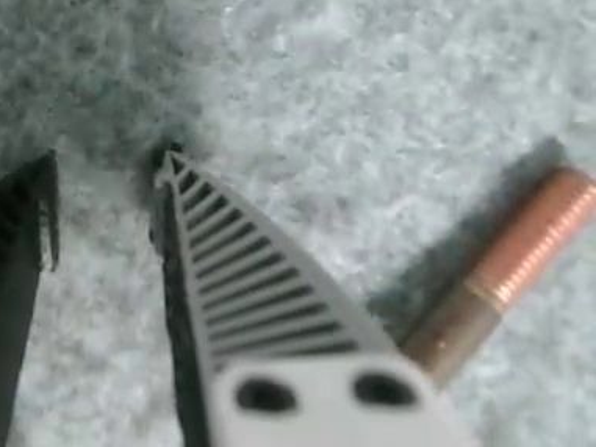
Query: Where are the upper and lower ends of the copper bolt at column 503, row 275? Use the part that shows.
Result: column 587, row 176 and column 421, row 370
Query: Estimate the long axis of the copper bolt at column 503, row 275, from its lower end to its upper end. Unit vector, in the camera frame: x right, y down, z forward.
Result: (0.65, -0.75, 0.06)
